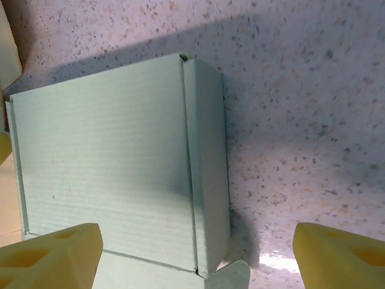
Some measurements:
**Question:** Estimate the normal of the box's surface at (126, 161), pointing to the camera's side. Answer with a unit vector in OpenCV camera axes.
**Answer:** x=-0.45, y=0.08, z=-0.89

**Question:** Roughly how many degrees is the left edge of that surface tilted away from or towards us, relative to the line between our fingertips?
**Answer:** 26° away

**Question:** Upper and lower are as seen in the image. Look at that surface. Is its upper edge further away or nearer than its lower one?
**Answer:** nearer

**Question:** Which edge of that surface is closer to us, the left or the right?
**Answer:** right

